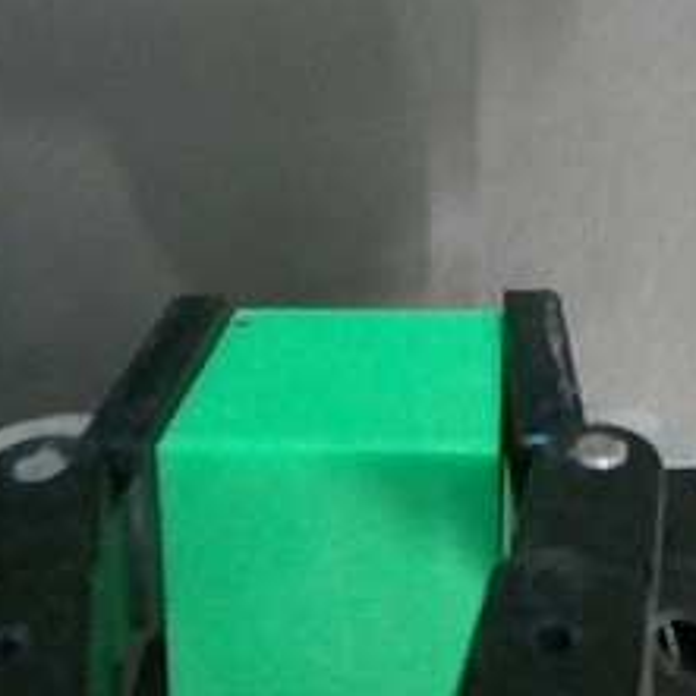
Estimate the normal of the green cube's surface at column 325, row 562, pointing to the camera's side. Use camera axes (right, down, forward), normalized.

[-0.05, 0.36, -0.93]

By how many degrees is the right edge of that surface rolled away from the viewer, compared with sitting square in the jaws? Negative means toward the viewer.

1

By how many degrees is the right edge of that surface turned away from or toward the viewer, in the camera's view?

4° toward

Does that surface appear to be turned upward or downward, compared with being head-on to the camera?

down

